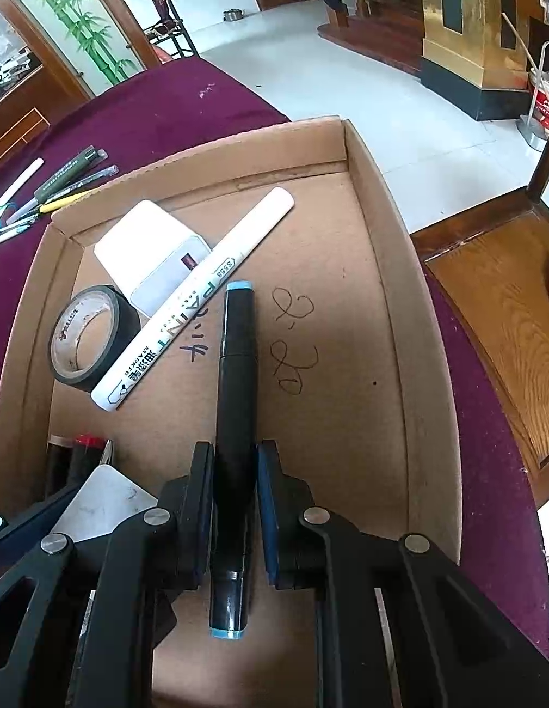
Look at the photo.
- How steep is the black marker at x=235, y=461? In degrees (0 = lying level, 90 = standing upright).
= 1 degree.
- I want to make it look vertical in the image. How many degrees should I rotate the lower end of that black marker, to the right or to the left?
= Turn it 2 degrees right.
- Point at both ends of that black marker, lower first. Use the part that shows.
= x=228, y=638 and x=241, y=281
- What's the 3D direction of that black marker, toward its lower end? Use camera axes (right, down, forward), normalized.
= (0.01, 0.93, -0.36)
